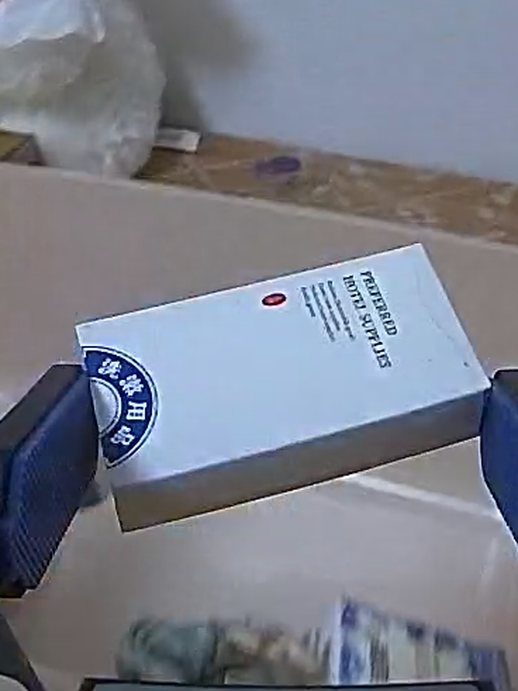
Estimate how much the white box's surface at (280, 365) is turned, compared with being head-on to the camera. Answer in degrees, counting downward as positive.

-31

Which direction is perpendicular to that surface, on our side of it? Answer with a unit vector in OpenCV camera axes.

(-0.06, -0.53, -0.85)

